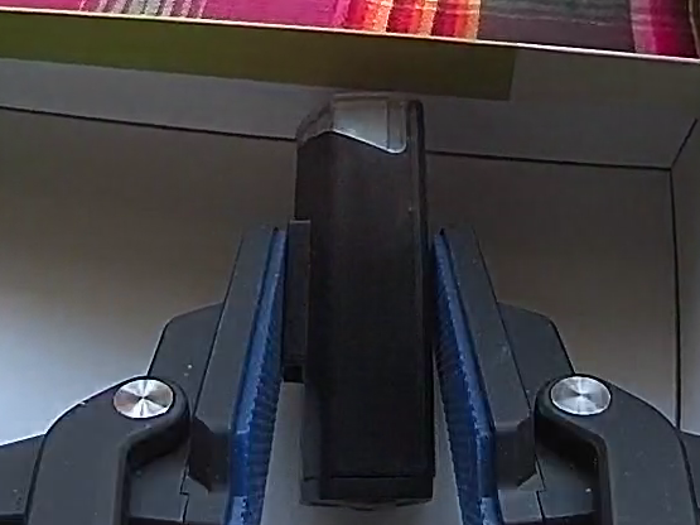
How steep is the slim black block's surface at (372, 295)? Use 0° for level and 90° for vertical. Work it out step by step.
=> Normal (right, down, forward): (0.06, -0.35, -0.94)
Up: (-0.07, -0.39, -0.92)
Result: 8 degrees.
